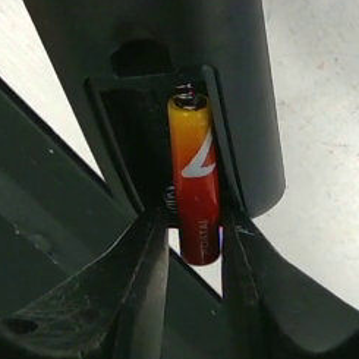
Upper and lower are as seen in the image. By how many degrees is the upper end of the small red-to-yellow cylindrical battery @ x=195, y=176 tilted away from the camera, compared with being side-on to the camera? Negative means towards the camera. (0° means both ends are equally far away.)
-41

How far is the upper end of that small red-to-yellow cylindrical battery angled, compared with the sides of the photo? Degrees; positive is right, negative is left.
-4

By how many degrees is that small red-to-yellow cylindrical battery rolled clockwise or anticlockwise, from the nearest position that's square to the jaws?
3 deg anticlockwise.

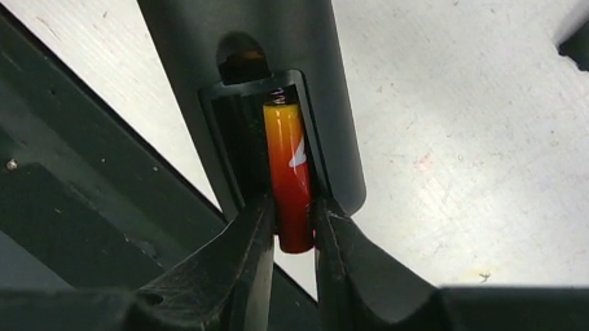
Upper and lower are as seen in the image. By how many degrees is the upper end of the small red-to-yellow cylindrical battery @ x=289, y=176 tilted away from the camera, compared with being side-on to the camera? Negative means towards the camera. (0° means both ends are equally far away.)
-28

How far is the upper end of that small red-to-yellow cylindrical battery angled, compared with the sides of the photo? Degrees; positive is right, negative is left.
-6

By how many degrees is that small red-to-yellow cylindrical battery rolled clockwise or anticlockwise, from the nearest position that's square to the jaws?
6 deg anticlockwise.

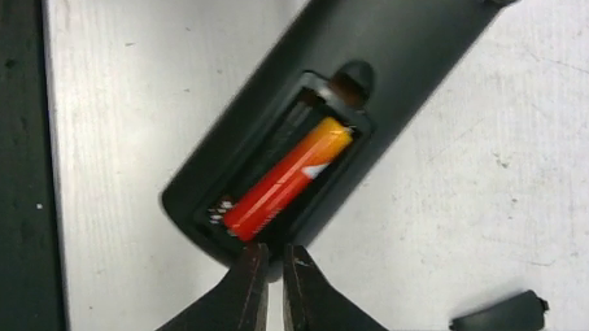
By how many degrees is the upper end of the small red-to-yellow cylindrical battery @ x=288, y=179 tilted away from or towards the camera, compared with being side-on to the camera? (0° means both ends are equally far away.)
5 deg towards.

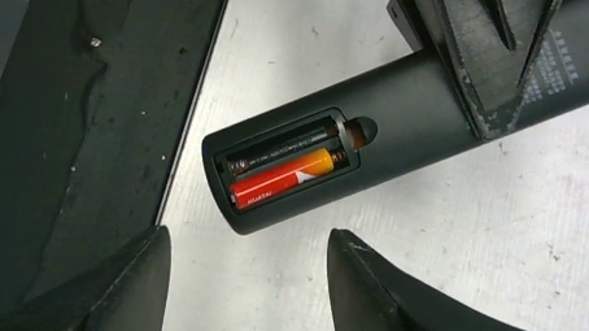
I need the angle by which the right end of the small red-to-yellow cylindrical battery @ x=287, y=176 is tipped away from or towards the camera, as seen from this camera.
3 deg away.

